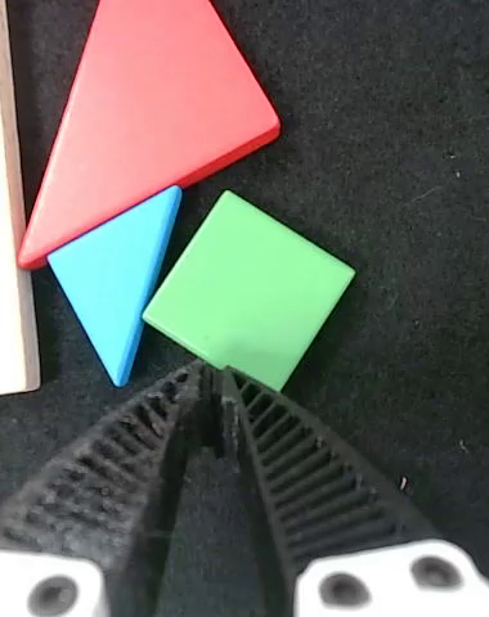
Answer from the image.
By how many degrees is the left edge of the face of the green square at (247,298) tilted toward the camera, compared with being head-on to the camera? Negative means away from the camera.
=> -2
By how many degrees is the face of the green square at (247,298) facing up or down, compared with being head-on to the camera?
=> 6 degrees up.
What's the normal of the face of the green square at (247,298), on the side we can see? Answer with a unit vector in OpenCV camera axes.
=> [-0.04, -0.09, -1.00]
